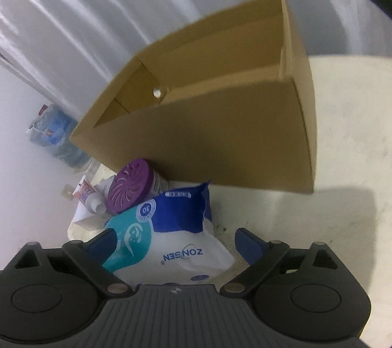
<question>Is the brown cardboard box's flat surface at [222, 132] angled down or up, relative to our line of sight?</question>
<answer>Down</answer>
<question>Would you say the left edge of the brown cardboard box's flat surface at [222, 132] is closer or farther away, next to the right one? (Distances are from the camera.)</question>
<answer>Farther away</answer>
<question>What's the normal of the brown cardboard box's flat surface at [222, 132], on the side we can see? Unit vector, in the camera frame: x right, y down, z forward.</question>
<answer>(-0.34, 0.86, -0.37)</answer>
